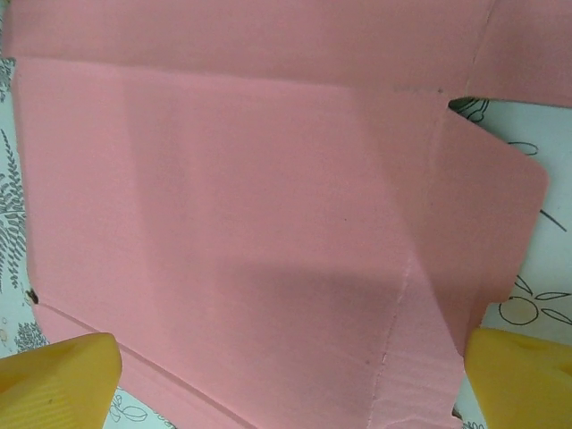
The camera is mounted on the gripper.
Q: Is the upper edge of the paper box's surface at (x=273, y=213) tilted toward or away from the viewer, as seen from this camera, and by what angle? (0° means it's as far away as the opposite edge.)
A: 11° toward the viewer
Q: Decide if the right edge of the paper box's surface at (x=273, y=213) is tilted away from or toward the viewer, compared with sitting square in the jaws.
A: toward the viewer
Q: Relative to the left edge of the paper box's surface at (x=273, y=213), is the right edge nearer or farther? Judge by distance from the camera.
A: nearer
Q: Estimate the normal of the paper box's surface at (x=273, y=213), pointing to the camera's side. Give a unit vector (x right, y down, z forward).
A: [-0.47, 0.17, -0.87]
